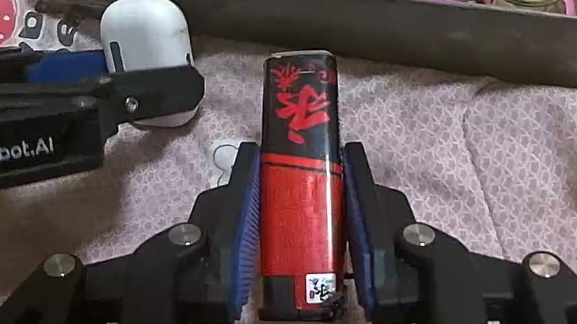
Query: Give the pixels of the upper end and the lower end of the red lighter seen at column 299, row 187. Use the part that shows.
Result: column 295, row 51 and column 304, row 320
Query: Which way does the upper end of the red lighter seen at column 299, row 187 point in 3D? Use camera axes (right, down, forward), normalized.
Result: x=-0.02, y=-0.95, z=0.30
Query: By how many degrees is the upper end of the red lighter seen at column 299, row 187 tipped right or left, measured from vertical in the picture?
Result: 2° left
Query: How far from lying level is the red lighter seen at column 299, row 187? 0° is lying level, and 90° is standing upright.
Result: 2°
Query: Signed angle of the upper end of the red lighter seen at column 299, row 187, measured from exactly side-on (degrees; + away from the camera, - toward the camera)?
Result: 15
